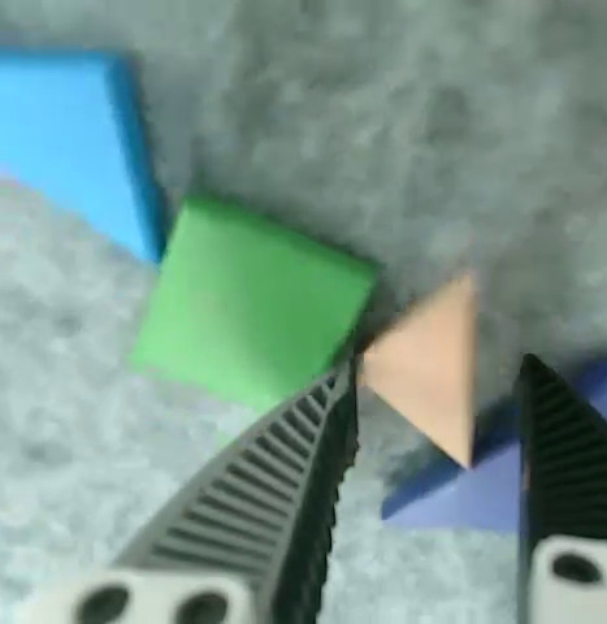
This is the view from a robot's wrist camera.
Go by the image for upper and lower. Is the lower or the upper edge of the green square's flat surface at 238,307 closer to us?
the upper edge
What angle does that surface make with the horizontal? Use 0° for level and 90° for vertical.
2°
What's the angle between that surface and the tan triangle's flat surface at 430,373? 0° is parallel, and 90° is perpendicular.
5°
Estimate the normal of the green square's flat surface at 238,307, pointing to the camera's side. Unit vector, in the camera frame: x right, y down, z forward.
(-0.13, 0.57, -0.81)
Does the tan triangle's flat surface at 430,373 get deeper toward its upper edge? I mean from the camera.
no
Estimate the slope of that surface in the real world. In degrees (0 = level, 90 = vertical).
6°
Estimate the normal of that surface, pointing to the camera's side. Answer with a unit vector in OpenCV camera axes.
(-0.20, 0.56, -0.80)
